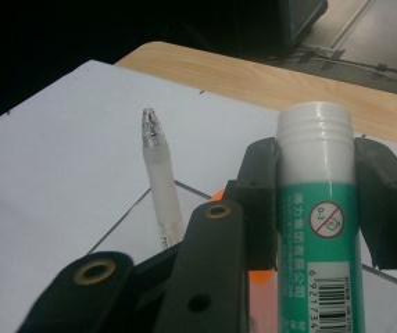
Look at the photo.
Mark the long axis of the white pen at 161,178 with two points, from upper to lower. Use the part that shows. 148,108 and 174,246
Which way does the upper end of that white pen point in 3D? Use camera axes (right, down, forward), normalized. [-0.11, -0.91, -0.40]
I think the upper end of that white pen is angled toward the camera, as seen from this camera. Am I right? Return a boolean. True
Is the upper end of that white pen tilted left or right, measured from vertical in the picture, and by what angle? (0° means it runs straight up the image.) Left by 11 degrees
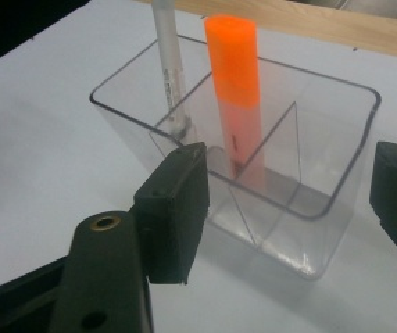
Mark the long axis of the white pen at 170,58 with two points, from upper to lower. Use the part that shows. 162,0 and 178,109
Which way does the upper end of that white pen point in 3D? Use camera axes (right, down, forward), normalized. [-0.10, -0.84, -0.54]
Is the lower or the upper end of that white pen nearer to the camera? Upper
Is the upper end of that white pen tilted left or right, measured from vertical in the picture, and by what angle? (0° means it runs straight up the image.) Left by 8 degrees
